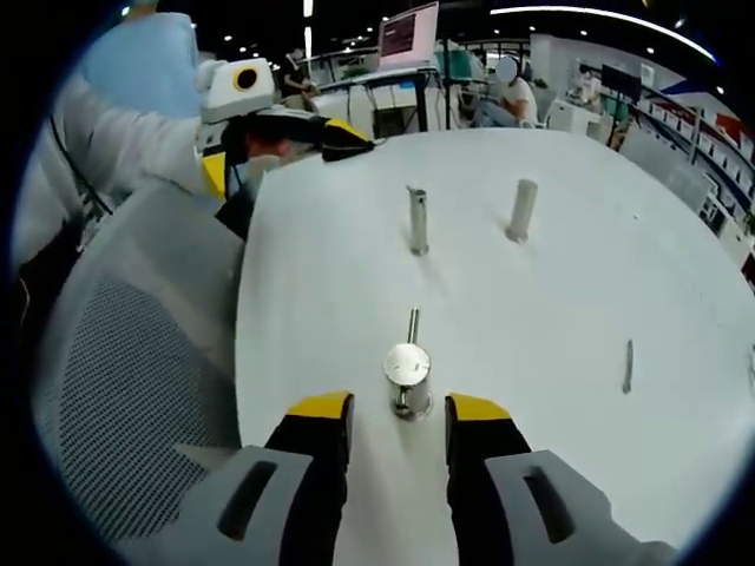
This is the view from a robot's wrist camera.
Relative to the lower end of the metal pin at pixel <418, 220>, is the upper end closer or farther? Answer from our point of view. Closer.
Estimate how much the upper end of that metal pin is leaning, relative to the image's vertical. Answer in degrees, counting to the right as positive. 0
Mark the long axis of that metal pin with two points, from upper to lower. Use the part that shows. <418, 186> and <418, 255>
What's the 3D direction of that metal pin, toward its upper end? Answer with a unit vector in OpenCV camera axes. x=-0.12, y=-0.65, z=-0.75
